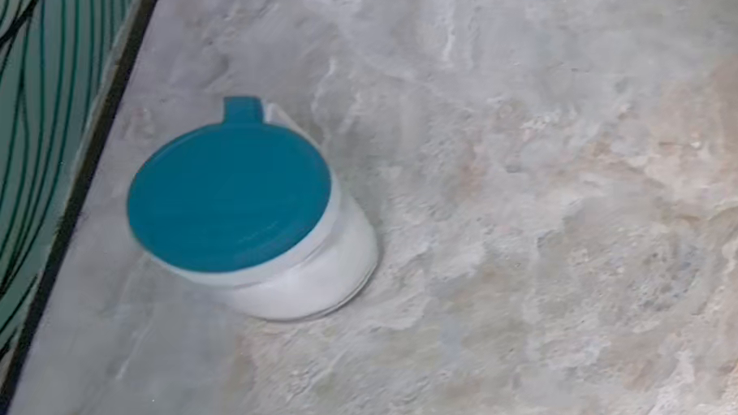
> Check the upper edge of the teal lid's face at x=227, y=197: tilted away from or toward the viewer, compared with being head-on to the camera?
Away.
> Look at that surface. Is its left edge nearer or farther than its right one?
Farther.
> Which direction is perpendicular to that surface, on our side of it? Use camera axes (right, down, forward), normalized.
(-0.33, -0.46, -0.82)
